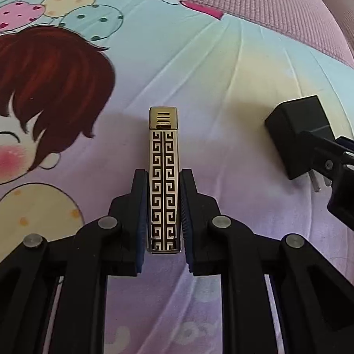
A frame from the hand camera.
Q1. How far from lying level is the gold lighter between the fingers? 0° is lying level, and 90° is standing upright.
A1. 1 degree

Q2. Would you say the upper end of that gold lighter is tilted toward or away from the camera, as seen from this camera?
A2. away from the camera

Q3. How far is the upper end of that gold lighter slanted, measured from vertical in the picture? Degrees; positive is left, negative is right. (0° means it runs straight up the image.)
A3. 0

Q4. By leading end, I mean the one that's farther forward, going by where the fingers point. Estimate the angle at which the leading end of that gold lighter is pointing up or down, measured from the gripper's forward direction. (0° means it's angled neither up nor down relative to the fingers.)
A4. 42 degrees up

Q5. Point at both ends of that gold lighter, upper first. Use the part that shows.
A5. column 163, row 106 and column 164, row 253

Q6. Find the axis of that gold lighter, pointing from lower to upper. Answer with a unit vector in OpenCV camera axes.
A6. [-0.03, -0.95, 0.30]

